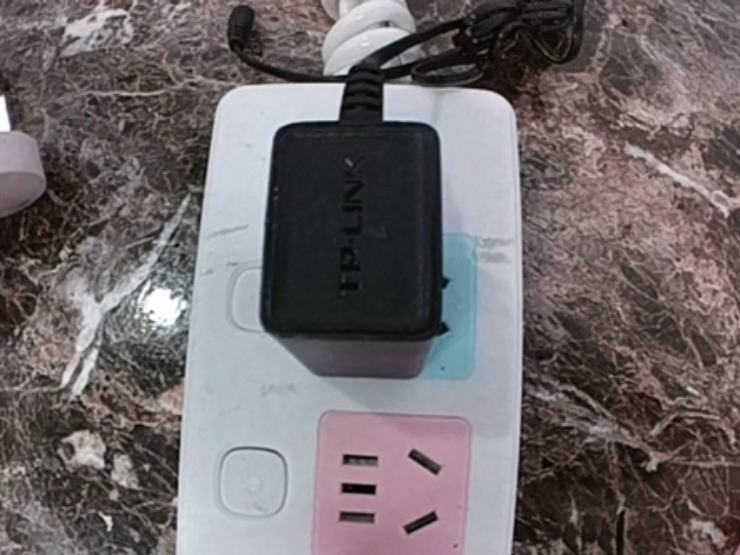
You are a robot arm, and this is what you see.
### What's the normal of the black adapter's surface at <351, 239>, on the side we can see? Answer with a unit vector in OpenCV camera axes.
[-0.04, -0.28, -0.96]

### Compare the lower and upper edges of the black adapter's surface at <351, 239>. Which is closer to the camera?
the lower edge

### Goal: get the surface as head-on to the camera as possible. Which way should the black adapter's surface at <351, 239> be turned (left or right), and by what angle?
turn it 5° right

